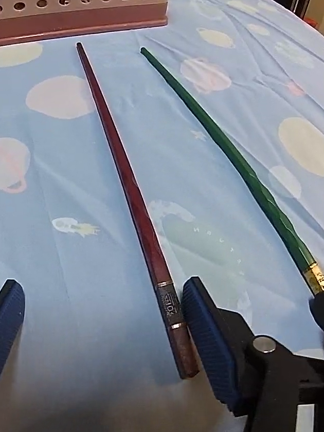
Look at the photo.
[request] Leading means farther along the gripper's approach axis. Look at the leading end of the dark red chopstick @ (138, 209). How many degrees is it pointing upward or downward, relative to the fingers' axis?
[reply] up by 40 degrees
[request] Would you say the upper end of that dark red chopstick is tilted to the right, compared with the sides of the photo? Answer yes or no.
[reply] no
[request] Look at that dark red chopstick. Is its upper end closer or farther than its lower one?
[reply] farther
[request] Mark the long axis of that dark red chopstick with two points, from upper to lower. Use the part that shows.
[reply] (78, 43) and (190, 378)
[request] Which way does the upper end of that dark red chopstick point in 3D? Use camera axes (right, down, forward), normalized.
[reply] x=-0.31, y=-0.83, z=0.46
